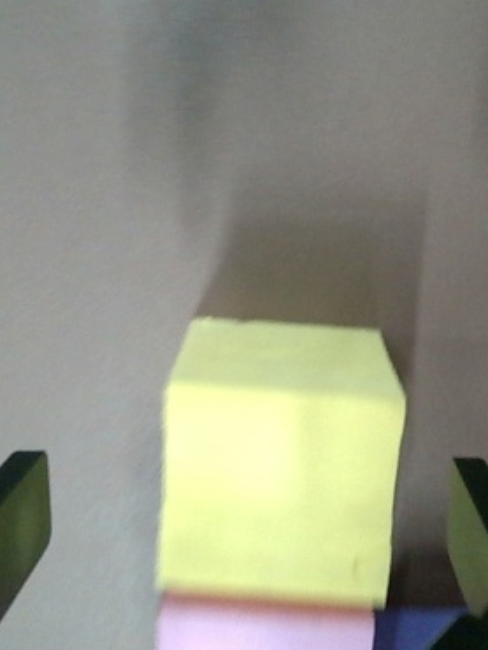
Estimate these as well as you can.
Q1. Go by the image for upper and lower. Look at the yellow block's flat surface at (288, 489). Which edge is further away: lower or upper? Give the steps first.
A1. Normal (right, down, forward): (-0.10, 0.32, -0.94)
Result: the lower edge

